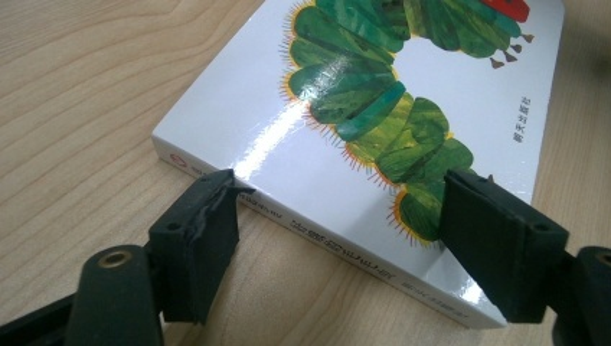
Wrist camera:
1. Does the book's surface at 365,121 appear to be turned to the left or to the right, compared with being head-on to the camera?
To the right
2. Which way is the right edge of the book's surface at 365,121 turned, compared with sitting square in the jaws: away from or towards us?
Away from us
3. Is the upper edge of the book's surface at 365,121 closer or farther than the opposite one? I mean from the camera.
Farther
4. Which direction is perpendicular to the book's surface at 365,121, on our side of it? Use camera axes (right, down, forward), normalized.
x=0.20, y=-0.40, z=-0.89
